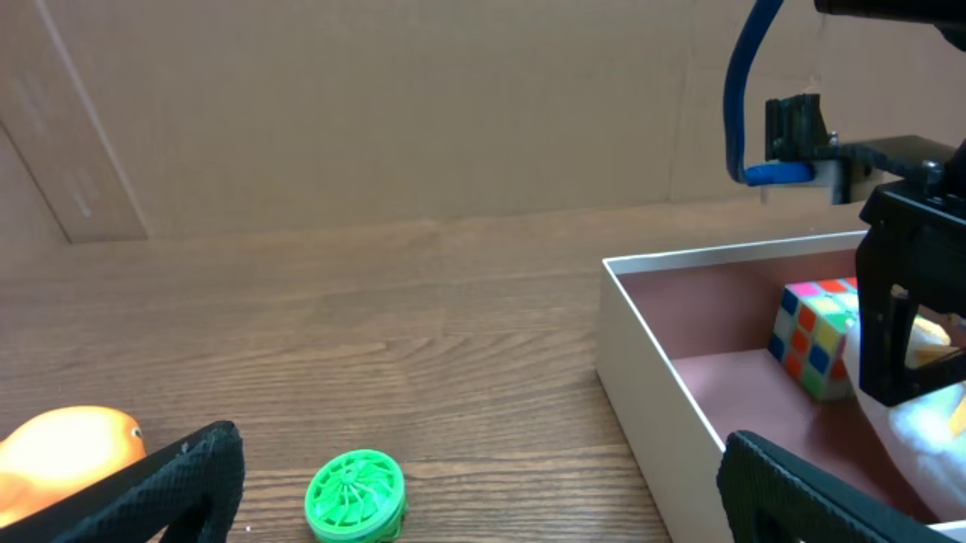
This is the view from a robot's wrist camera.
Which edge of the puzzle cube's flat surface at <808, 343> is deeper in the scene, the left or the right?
the left edge
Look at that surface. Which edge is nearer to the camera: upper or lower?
the upper edge
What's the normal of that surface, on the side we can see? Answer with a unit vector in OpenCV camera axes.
x=-0.99, y=0.12, z=-0.07
